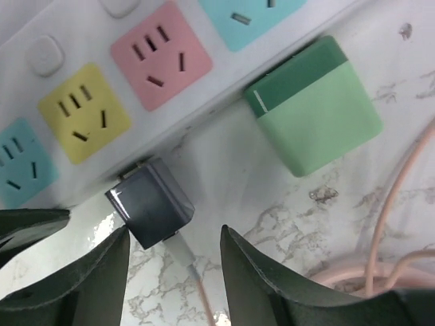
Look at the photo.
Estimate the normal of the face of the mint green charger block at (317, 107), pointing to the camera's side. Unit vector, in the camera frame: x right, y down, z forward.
x=-0.04, y=0.14, z=-0.99
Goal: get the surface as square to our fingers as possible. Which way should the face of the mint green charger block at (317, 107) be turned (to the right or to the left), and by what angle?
Turn it right by 12°
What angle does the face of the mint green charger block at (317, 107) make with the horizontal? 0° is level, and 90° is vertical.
6°
